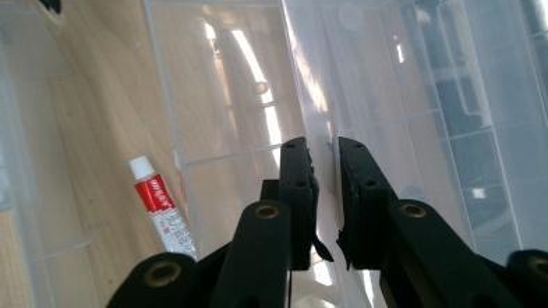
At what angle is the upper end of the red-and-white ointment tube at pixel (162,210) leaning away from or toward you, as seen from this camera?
8° toward me.
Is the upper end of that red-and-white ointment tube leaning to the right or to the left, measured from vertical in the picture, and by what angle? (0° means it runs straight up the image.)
27° to the left.
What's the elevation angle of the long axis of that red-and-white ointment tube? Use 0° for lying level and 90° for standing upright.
2°.
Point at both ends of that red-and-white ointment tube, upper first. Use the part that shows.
(136,158) and (188,262)
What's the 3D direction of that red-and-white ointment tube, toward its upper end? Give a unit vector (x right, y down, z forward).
[-0.40, -0.91, -0.12]
